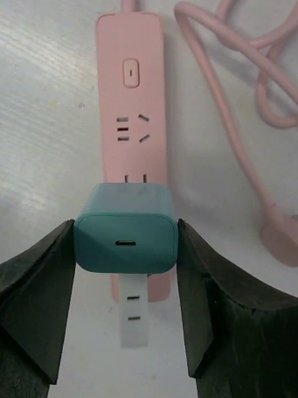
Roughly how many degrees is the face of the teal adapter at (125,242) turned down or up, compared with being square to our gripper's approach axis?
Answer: 36 degrees up.
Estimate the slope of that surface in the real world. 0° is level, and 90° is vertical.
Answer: 7 degrees.
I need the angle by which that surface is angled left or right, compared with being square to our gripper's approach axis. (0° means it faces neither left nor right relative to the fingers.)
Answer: 4 degrees left.
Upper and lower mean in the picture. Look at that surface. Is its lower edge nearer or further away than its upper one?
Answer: Further away.
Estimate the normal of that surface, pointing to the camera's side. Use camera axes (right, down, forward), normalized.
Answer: (-0.04, 0.27, -0.96)
